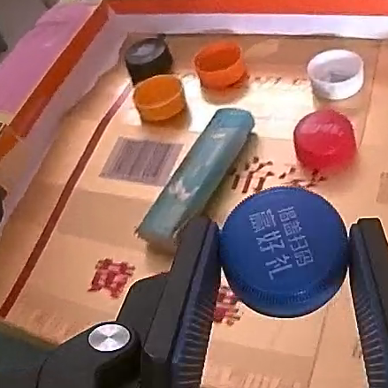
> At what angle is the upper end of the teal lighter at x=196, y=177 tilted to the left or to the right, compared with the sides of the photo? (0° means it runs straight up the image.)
Right by 34°.
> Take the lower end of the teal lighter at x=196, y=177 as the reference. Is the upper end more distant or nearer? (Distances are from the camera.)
More distant.
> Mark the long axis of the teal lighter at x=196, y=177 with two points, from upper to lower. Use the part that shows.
x=243, y=108 and x=150, y=246
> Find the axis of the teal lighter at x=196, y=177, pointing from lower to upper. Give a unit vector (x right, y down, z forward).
[0.51, -0.77, 0.39]
